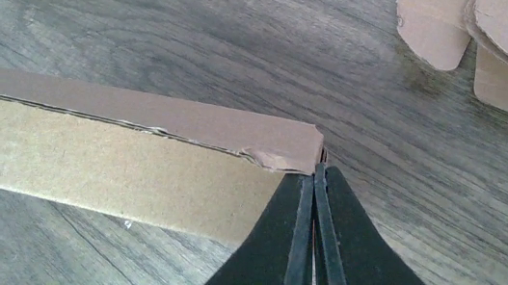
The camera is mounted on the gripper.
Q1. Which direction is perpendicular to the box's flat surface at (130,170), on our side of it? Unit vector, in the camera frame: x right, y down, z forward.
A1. (-0.33, -0.01, -0.95)

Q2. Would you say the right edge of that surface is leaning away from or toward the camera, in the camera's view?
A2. toward

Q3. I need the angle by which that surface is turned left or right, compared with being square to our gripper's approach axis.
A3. 13° left

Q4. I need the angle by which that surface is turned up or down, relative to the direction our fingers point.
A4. 39° up

